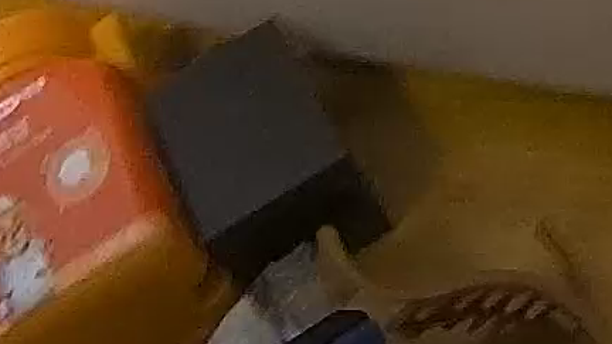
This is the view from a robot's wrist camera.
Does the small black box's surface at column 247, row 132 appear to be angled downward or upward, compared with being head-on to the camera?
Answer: upward
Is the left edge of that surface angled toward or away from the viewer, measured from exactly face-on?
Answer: away from the viewer
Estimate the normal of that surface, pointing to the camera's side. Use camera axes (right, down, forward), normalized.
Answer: (-0.33, -0.46, -0.82)
